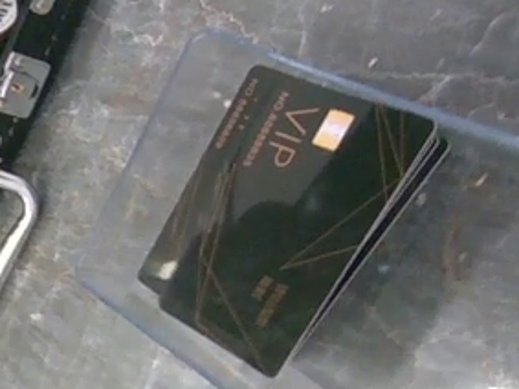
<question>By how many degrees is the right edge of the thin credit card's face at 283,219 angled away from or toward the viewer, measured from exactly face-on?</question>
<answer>Toward the viewer by 33 degrees.</answer>
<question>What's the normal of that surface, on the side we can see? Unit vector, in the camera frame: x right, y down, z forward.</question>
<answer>[-0.56, -0.20, -0.81]</answer>
